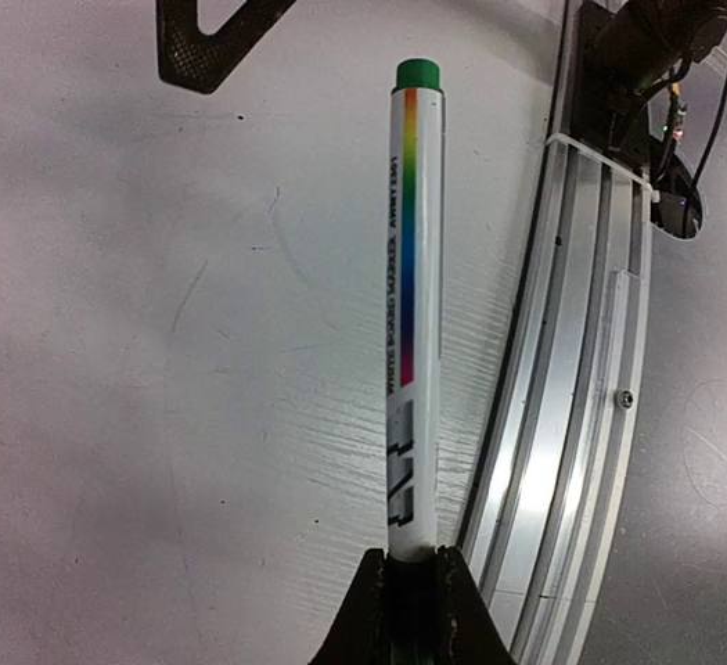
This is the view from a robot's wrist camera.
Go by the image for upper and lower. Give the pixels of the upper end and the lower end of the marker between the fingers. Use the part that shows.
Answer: (418, 60) and (409, 563)
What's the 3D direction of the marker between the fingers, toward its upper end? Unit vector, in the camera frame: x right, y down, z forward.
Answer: (0.01, -1.00, -0.05)
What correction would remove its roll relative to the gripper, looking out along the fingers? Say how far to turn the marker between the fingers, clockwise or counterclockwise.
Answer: Turn it 1° counterclockwise
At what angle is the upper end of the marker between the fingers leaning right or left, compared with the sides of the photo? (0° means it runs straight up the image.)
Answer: 1° right
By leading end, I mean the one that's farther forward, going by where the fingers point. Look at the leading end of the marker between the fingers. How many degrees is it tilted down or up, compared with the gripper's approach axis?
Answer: 66° up
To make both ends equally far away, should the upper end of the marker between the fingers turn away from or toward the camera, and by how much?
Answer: 0°
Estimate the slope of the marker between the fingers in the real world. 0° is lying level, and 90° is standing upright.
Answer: 17°
